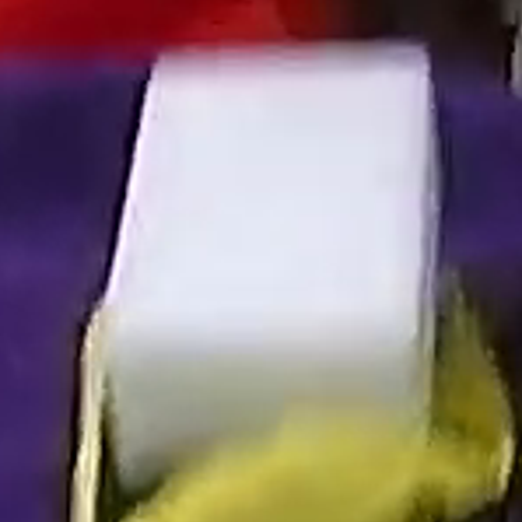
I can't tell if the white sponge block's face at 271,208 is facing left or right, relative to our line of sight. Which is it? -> left
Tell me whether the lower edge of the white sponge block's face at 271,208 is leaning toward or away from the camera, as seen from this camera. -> toward
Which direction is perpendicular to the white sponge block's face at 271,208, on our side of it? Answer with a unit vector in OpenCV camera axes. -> [-0.10, -0.77, -0.63]
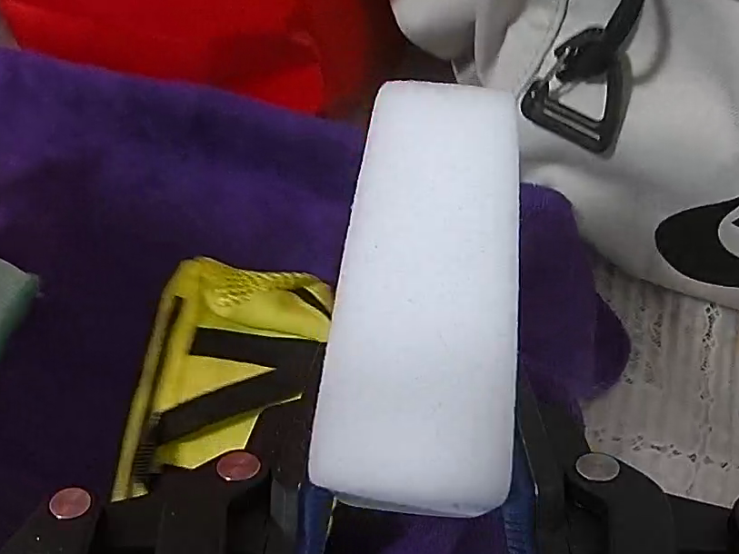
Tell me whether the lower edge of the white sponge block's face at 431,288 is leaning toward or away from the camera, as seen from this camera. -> toward
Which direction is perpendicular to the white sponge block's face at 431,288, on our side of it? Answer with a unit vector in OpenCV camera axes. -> [-0.12, -0.43, -0.89]
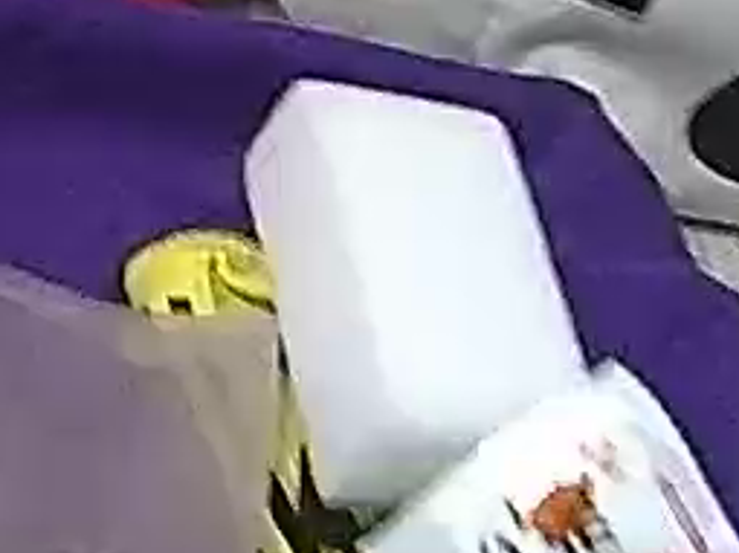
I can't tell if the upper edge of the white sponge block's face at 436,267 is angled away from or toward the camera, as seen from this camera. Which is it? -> away
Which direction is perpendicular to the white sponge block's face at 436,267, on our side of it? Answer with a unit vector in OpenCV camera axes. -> [0.43, -0.56, -0.71]
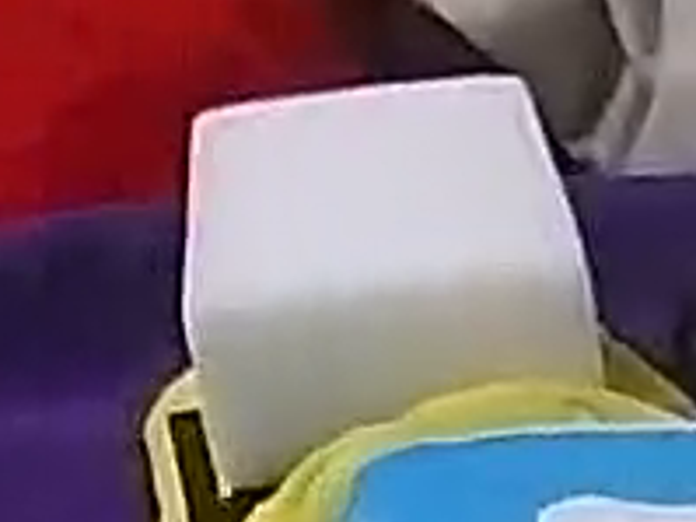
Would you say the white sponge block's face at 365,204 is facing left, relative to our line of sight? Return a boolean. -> true
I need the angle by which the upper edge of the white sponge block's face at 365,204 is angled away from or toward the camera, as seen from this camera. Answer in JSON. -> {"direction": "away", "degrees": 66}
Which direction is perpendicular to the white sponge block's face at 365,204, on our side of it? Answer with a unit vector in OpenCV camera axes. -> [-0.15, -0.89, -0.43]
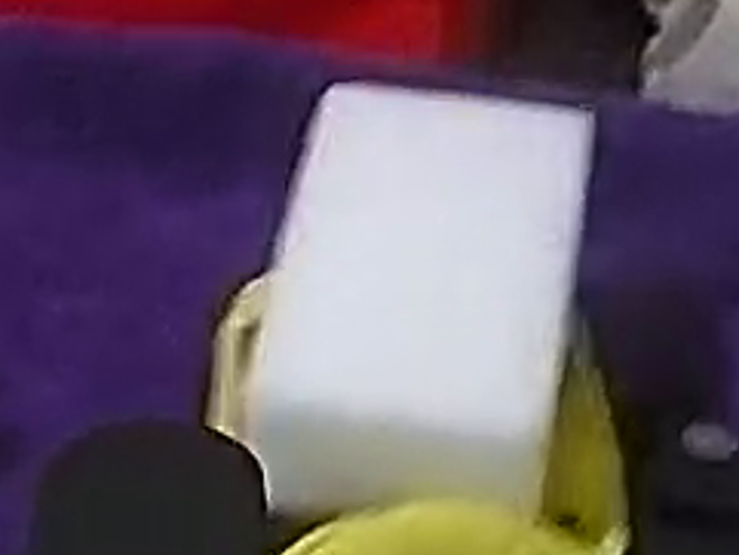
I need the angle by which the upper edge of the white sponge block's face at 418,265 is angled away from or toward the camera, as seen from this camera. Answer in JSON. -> {"direction": "away", "degrees": 44}
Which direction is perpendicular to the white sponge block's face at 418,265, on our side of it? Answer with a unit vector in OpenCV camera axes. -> [-0.01, -0.69, -0.72]
